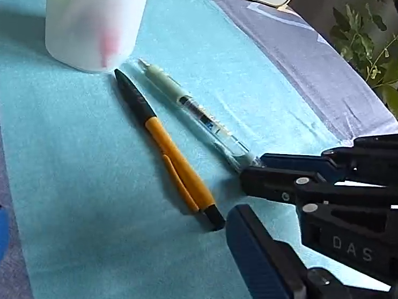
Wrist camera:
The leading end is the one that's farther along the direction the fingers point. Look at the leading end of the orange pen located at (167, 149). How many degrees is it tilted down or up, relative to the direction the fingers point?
up by 37°
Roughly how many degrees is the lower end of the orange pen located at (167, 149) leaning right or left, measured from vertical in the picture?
right by 33°
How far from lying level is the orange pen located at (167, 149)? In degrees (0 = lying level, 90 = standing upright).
0°
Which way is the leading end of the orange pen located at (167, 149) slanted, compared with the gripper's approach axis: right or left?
left
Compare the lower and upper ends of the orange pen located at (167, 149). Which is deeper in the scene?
the upper end
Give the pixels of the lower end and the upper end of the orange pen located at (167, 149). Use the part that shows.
(218, 229) and (115, 69)
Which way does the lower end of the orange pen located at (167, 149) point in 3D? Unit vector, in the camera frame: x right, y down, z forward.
(0.53, 0.76, -0.38)
